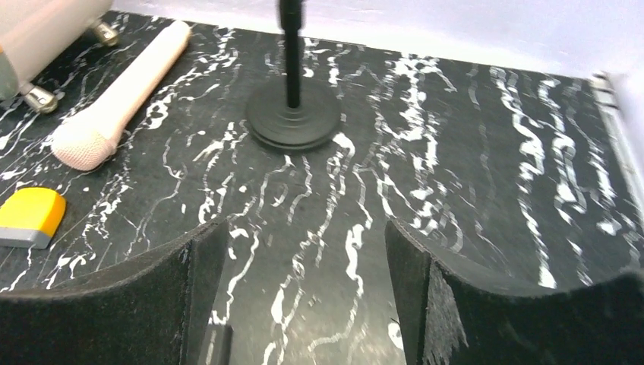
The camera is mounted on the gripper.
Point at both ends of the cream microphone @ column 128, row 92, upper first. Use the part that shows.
column 187, row 25 and column 65, row 163
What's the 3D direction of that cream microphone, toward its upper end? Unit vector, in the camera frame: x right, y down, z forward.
[0.19, -0.77, 0.60]
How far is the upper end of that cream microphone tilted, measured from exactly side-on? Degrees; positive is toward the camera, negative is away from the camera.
-38
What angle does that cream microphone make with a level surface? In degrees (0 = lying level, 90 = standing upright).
6°
